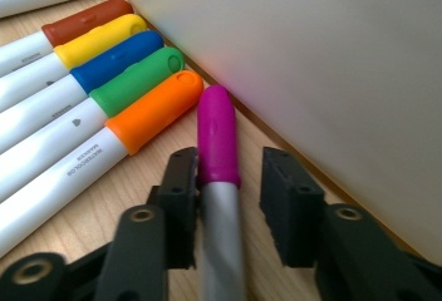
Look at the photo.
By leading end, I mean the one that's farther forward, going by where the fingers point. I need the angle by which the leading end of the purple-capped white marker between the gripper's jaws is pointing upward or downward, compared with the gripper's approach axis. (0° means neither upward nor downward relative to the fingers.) 44 deg upward
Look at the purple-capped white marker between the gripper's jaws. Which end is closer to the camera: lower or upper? the lower end
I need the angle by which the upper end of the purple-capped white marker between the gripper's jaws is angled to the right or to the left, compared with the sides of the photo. 2 deg to the left
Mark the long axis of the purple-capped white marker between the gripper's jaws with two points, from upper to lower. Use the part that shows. x=216, y=85 and x=223, y=300
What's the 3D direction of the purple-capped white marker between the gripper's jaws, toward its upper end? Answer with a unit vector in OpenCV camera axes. [-0.03, -0.88, 0.47]
